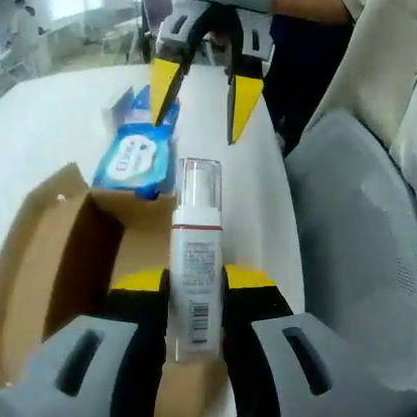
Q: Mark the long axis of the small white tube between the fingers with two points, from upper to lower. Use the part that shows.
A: column 196, row 158 and column 194, row 362
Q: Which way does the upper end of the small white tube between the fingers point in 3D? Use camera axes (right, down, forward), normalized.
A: (-0.01, -0.95, 0.30)
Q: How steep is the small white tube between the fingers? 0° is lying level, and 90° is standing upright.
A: 15°
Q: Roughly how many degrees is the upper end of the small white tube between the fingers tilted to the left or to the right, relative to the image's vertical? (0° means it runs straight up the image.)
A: to the right by 1°
